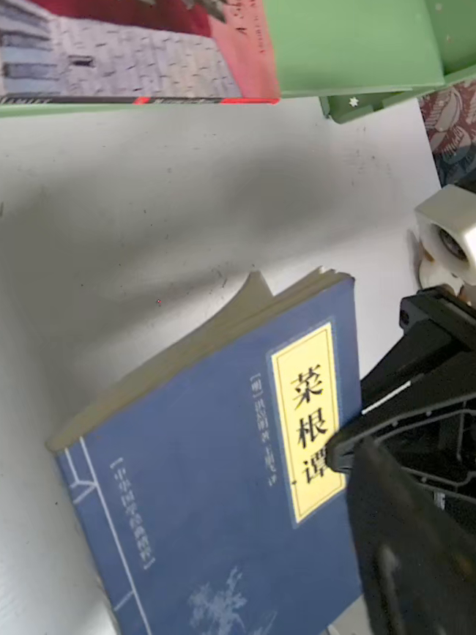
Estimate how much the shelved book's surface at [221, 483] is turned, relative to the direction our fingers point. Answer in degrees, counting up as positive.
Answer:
15
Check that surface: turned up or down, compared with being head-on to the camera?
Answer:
down
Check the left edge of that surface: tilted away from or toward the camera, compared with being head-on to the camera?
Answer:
toward the camera
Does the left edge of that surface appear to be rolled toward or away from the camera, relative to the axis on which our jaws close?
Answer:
toward the camera
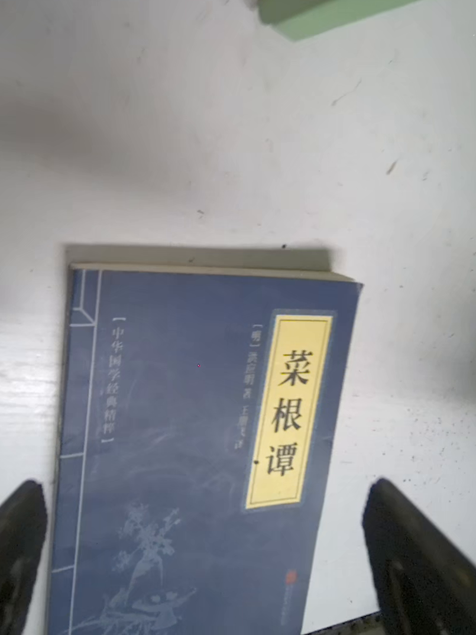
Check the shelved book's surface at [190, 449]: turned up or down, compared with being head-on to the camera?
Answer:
down
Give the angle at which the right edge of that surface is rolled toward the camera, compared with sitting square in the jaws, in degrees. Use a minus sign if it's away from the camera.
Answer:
-21
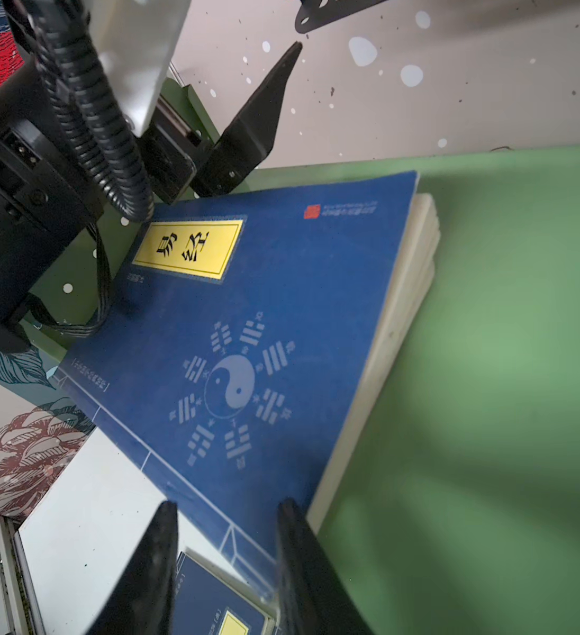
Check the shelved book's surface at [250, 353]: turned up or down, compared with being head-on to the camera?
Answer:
up
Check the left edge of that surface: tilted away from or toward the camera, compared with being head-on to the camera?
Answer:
away from the camera
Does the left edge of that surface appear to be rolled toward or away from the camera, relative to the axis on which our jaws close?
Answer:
away from the camera
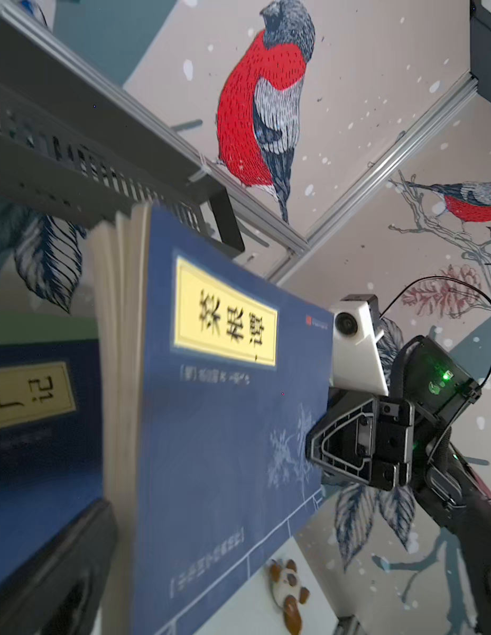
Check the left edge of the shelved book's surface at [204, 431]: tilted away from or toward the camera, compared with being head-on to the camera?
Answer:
toward the camera
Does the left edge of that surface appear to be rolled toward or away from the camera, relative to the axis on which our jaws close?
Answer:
toward the camera
